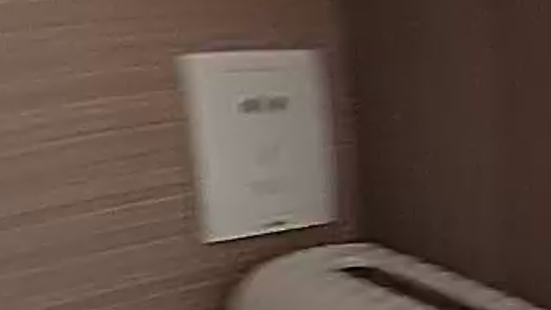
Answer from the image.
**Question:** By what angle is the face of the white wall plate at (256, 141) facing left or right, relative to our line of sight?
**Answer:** 43 degrees right.

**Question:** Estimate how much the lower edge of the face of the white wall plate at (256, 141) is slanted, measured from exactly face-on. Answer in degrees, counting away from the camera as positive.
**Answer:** 6

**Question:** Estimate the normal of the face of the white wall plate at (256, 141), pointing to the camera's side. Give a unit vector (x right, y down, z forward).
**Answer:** x=0.69, y=0.09, z=-0.71

